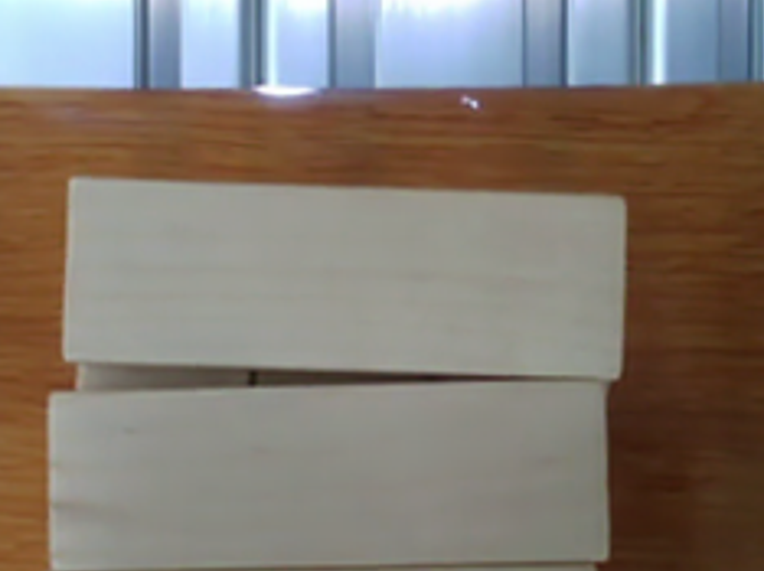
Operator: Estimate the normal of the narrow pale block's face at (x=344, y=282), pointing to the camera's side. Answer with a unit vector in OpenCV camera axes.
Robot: x=0.04, y=-0.06, z=-1.00
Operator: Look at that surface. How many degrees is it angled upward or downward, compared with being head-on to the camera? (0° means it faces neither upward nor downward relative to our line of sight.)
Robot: 4° up.
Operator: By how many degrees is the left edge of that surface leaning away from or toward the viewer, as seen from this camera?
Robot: 1° toward.
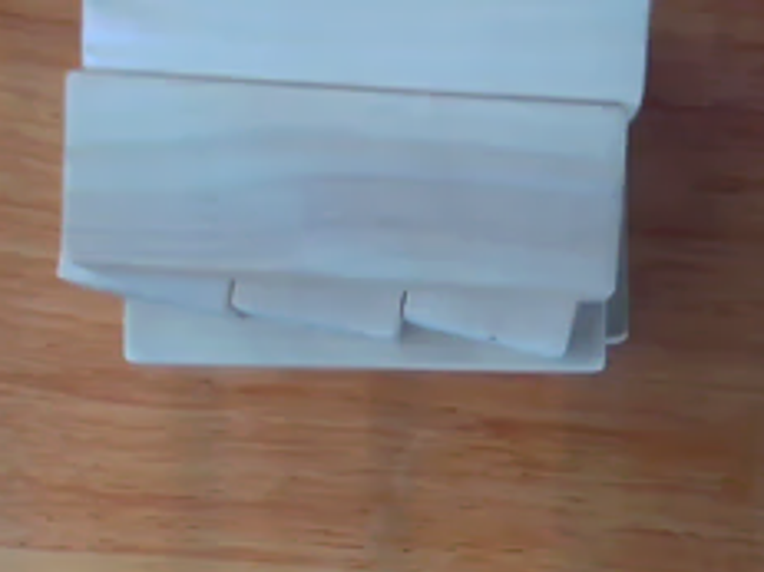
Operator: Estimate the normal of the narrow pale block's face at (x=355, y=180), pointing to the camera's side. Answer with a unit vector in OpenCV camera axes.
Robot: x=-0.02, y=-0.06, z=-1.00
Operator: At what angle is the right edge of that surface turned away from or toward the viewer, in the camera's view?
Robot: 2° toward.
